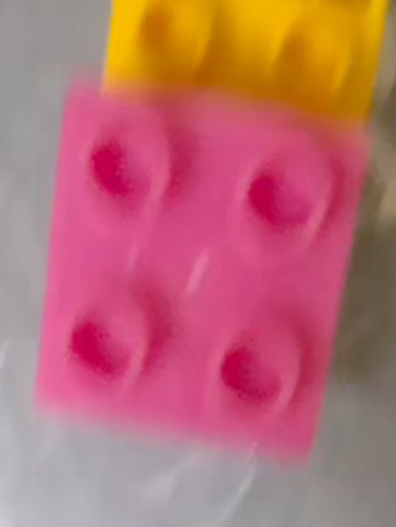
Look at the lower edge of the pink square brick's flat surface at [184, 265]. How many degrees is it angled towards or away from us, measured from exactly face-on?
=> Towards us by 3 degrees
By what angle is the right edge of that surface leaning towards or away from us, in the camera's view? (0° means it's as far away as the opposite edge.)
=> Towards us by 6 degrees
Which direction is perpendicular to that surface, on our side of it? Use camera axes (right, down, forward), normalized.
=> (-0.09, -0.05, -1.00)
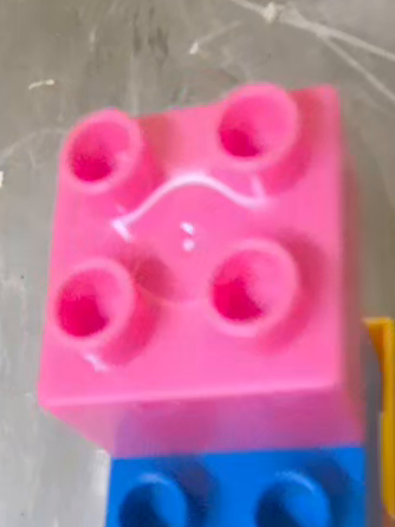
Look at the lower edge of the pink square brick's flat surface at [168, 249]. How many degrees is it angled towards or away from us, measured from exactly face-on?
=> Towards us by 25 degrees
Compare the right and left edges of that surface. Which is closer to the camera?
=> The right edge
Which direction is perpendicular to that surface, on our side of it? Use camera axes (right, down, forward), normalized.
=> (-0.28, -0.39, -0.88)
